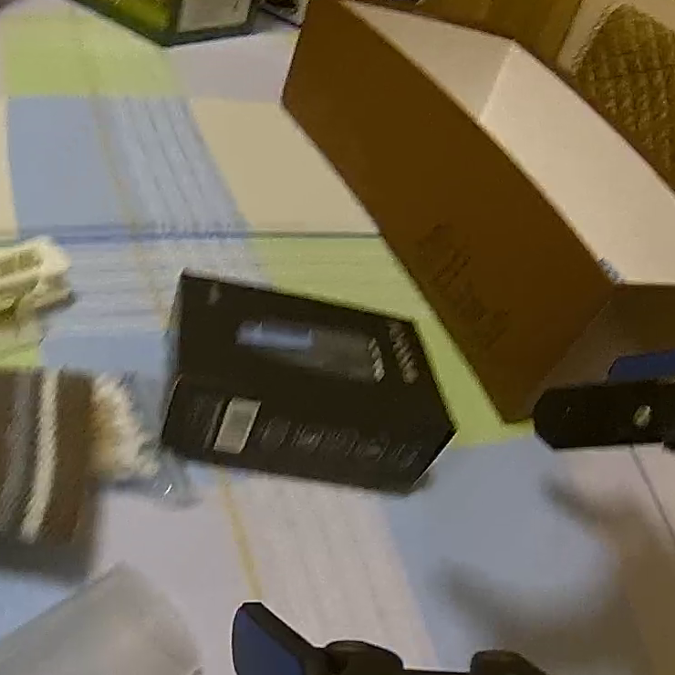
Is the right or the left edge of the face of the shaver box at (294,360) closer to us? Left.
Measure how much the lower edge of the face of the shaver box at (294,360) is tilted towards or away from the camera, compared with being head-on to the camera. 48 degrees towards.
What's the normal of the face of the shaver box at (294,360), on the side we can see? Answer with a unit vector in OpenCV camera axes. [0.34, -0.73, -0.60]
